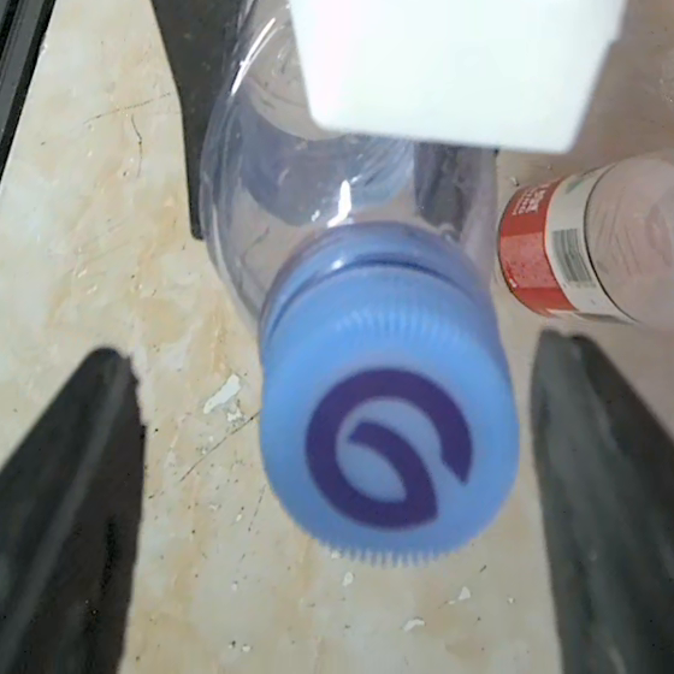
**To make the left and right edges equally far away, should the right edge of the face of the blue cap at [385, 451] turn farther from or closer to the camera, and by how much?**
Turn it 4° closer to the camera

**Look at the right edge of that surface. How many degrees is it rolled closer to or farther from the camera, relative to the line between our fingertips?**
1° farther from the camera

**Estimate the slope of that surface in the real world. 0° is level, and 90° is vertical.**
31°

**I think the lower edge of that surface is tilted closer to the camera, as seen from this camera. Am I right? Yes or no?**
No

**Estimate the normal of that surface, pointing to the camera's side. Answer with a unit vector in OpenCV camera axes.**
[0.00, 0.57, -0.82]

